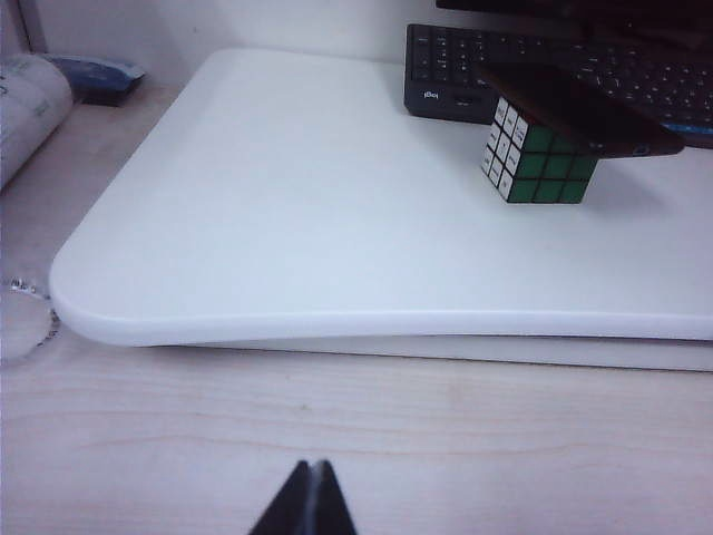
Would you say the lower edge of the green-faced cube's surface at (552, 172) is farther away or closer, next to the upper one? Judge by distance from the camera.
Farther away

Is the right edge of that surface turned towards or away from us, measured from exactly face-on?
Away

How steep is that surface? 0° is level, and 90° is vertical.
88 degrees

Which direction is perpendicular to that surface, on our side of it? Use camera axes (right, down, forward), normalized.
x=0.13, y=0.60, z=-0.79

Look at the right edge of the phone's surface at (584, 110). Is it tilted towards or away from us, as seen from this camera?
Away

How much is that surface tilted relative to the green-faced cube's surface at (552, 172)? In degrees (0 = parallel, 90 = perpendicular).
88 degrees

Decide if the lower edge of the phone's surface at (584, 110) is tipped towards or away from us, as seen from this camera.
Towards

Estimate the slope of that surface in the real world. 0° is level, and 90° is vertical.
1 degree

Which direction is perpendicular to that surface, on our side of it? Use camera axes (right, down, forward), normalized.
x=0.08, y=-0.78, z=-0.62

